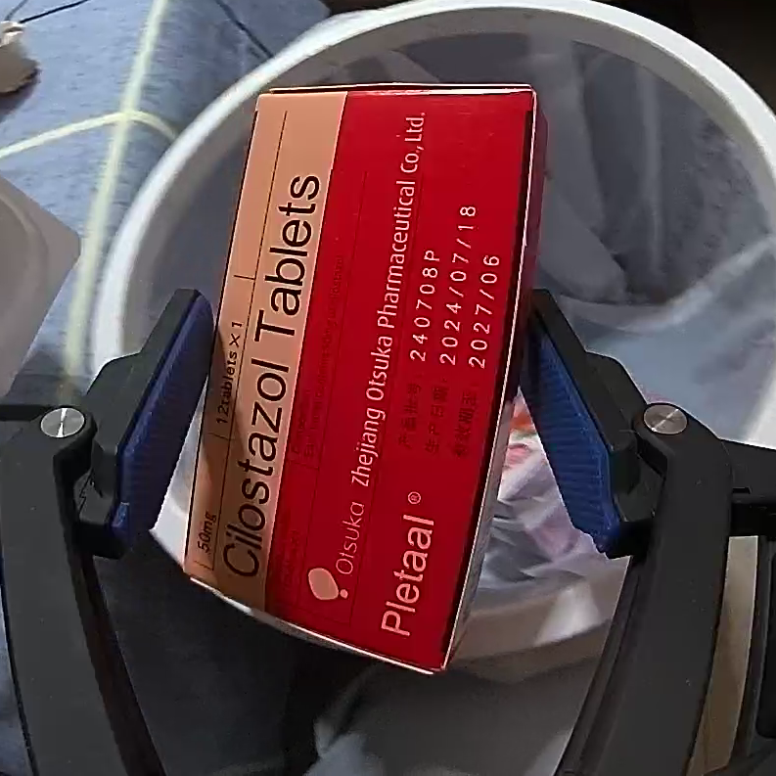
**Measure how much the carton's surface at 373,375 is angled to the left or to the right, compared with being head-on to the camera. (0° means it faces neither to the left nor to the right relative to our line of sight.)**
left by 22°

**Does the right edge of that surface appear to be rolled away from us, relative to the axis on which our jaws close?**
no

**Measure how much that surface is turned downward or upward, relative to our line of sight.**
down by 2°

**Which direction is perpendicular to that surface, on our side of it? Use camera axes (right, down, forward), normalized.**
x=-0.36, y=0.05, z=-0.93

